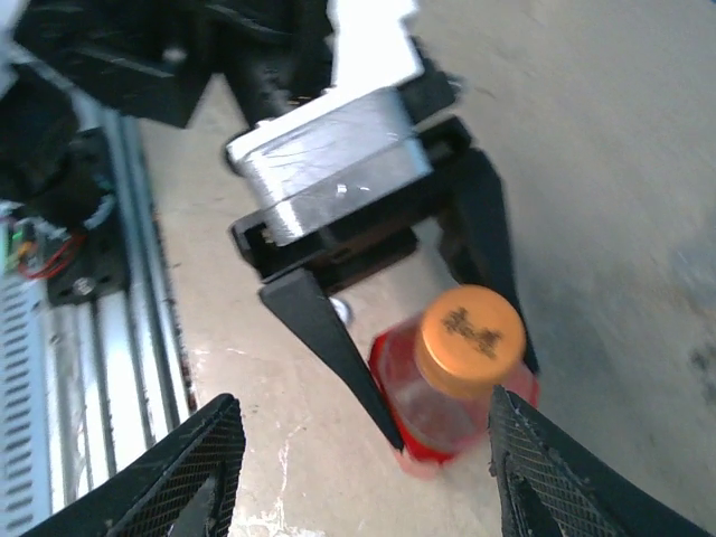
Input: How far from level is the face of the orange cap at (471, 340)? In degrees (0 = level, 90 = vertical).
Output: 4°.
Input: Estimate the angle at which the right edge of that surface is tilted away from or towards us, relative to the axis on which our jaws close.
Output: 1° away.
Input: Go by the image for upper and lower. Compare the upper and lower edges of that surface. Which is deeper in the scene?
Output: Upper.
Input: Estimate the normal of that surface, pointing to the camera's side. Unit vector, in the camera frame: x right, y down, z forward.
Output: (0.00, -0.38, -0.92)
